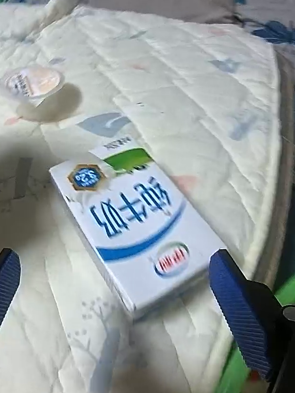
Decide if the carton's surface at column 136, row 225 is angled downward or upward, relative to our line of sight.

Up

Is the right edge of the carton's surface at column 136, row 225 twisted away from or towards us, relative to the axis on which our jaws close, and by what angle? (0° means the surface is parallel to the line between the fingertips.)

3° towards

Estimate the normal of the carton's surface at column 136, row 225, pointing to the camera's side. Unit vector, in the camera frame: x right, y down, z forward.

x=0.04, y=-0.56, z=-0.83

